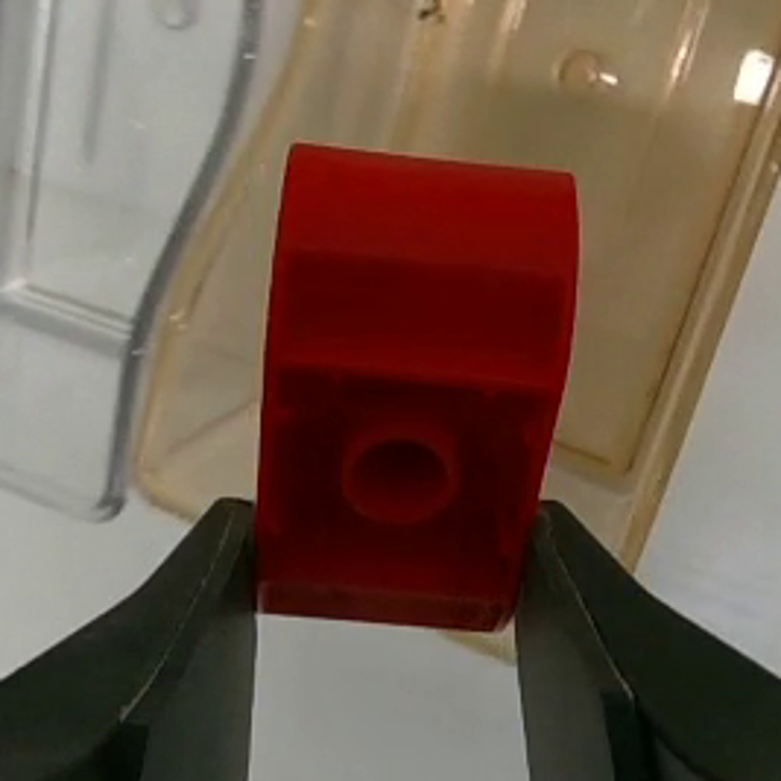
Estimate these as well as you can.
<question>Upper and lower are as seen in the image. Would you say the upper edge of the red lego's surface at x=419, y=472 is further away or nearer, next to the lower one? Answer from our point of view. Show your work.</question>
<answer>Normal (right, down, forward): [-0.02, 0.51, -0.86]
Result: Nearer.</answer>
